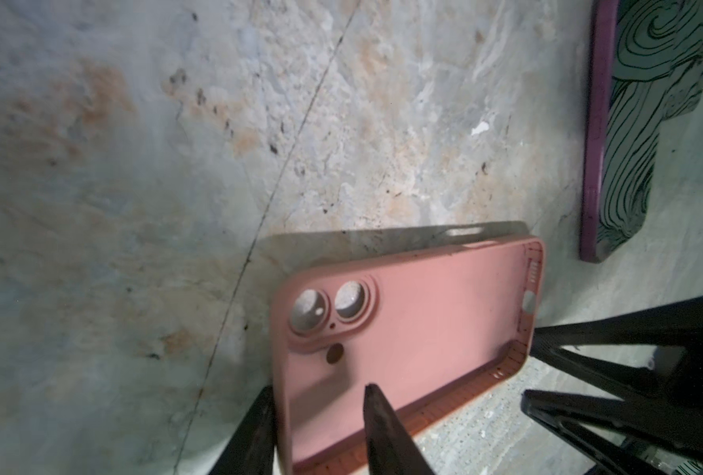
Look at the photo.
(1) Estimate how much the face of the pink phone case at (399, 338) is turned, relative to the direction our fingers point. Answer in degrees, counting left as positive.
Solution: -26
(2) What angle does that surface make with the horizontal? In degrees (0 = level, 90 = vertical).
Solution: 2 deg.
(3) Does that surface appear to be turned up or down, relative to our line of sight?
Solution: Down.
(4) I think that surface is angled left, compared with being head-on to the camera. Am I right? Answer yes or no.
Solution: No.
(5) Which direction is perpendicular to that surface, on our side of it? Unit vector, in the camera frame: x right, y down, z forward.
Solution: x=0.55, y=0.15, z=-0.82
